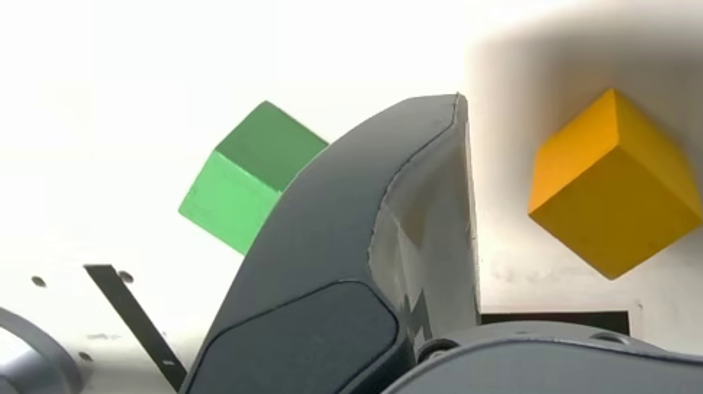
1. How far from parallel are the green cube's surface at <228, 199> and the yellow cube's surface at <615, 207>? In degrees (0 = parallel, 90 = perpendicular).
1°
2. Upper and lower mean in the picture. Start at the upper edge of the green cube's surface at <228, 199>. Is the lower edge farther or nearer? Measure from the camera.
Farther
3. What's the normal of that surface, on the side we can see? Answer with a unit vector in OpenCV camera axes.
(-0.32, 0.57, -0.76)
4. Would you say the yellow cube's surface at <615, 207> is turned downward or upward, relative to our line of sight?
Down
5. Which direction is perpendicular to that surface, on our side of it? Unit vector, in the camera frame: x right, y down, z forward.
(-0.32, 0.58, -0.75)
